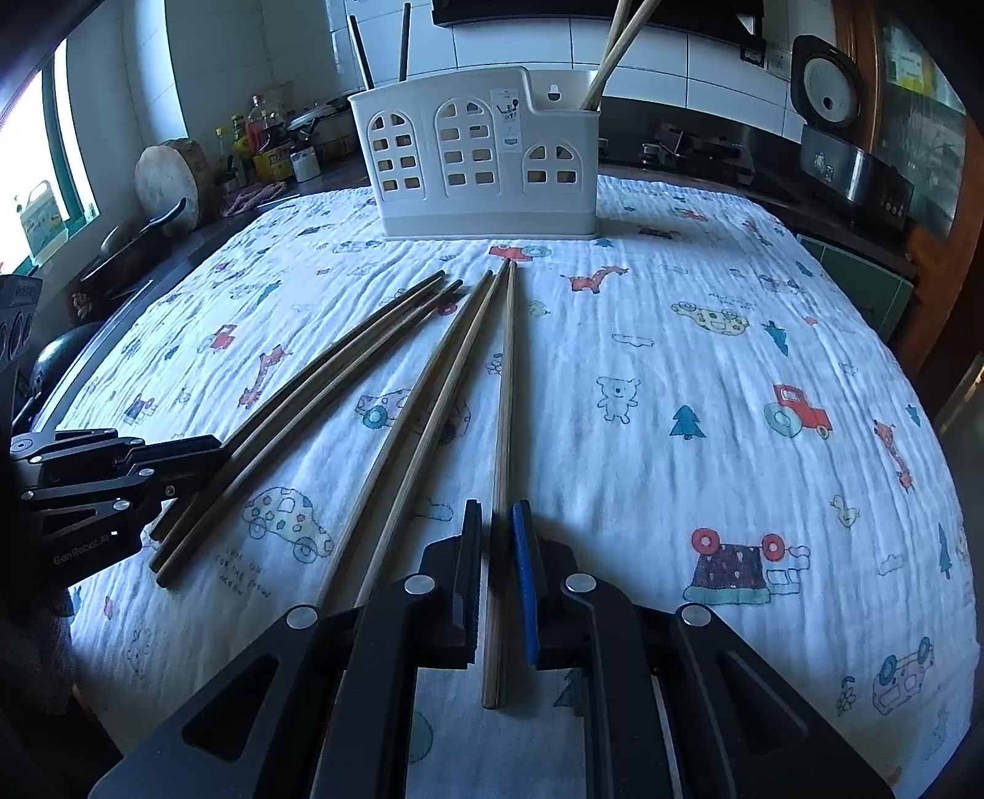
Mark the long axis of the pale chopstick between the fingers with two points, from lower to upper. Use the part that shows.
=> [488, 708] and [511, 263]
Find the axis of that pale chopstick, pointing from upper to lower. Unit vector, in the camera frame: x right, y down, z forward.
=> (-0.06, 0.75, -0.66)
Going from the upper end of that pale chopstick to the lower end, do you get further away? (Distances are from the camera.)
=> No
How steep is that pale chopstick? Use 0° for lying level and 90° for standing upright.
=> 2 deg
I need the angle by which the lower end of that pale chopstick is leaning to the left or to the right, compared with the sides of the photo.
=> To the left by 3 deg
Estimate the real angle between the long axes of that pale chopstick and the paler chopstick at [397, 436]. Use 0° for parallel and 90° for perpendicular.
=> 12 deg
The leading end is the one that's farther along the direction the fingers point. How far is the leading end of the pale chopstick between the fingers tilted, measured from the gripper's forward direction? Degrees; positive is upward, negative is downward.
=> 37
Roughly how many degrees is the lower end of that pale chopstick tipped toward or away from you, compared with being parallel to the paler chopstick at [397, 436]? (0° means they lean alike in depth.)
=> 0 deg
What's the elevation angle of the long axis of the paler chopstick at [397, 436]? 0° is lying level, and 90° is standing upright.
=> 0 deg
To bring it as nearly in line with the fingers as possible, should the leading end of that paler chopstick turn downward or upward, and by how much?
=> Turn it downward by 36 deg
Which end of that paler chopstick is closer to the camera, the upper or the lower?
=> The lower end
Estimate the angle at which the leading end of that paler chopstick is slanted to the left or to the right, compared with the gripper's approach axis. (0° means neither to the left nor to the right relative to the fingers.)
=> To the right by 19 deg
